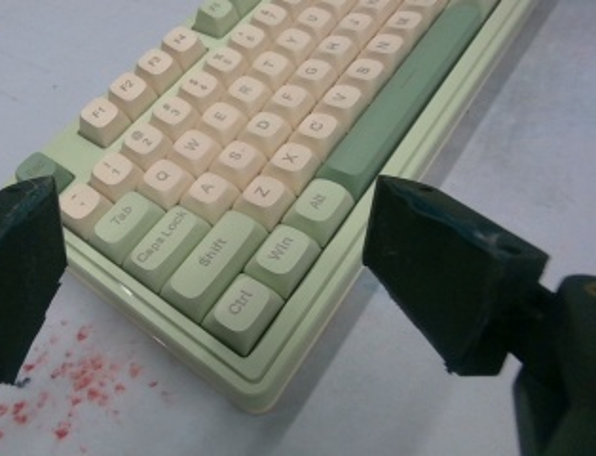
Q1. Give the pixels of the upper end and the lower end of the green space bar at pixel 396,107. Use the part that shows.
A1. 474,4 and 335,189

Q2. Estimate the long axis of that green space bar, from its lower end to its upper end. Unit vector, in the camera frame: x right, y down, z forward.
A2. [0.53, -0.72, 0.44]

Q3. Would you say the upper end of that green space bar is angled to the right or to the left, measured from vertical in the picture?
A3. right

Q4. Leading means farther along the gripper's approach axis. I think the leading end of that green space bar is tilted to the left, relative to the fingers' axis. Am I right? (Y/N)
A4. N

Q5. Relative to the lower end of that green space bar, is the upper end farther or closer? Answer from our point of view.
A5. farther

